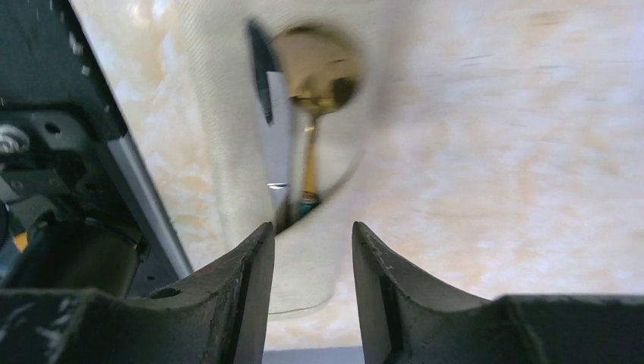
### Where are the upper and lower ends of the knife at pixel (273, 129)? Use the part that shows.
(263, 19) and (283, 229)

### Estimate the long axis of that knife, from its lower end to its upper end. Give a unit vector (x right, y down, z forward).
[0.02, -0.73, -0.68]

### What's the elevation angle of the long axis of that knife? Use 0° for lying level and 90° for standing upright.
0°.

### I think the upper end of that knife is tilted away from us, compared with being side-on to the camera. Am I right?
No.

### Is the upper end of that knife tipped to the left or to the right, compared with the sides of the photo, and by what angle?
6° left.

